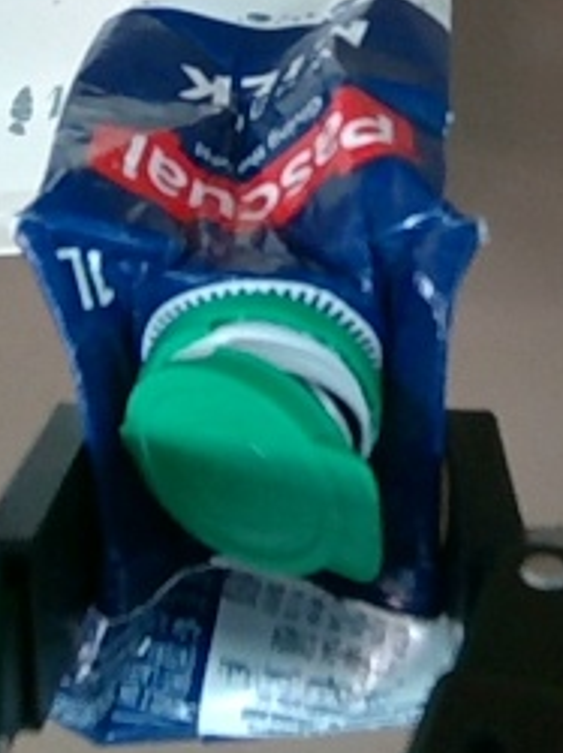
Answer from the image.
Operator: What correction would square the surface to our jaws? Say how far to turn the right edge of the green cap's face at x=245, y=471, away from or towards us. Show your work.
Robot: Normal (right, down, forward): x=-0.32, y=0.59, z=-0.74
Line between the fingertips: x=1.00, y=-0.01, z=-0.06
Result: turn it away from us by 16°
